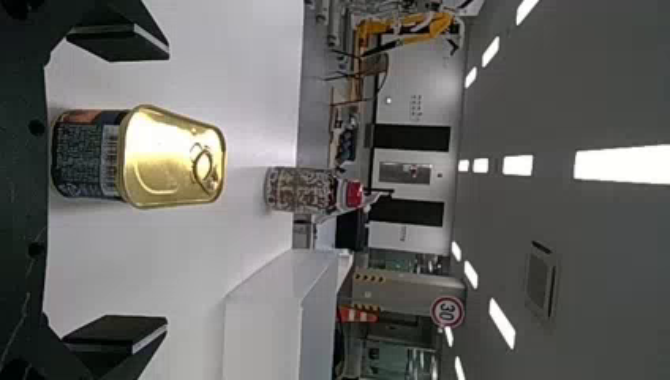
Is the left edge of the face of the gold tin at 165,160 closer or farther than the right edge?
closer

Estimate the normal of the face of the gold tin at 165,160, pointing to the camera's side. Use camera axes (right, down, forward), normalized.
(0.99, 0.06, -0.16)

